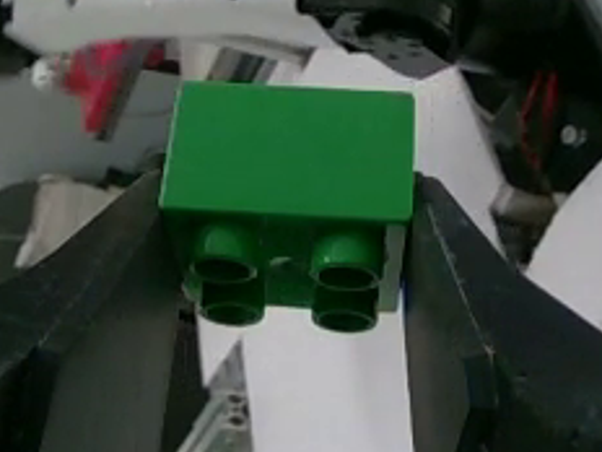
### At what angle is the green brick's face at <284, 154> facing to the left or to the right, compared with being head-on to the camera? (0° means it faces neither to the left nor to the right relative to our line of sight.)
4° to the left.

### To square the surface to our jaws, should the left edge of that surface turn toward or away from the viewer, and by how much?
Turn it 1° toward the viewer.

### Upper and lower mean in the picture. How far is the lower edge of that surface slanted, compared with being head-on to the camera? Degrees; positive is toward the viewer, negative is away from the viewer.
21

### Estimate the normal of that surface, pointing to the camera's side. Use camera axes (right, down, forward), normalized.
[-0.05, -0.29, -0.96]

